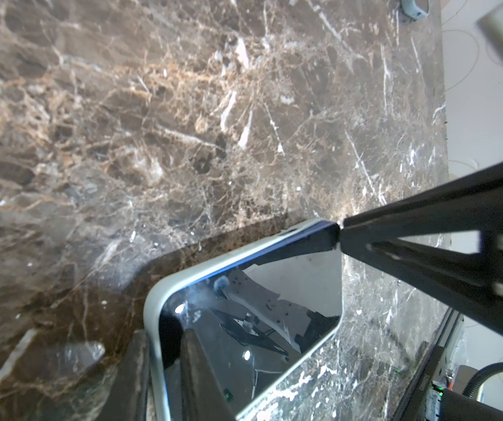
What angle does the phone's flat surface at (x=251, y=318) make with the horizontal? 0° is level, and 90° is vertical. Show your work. Normal (right, down, forward): (0.79, 0.01, -0.61)
Up: (0.79, 0.00, -0.62)
Result: 1 deg.
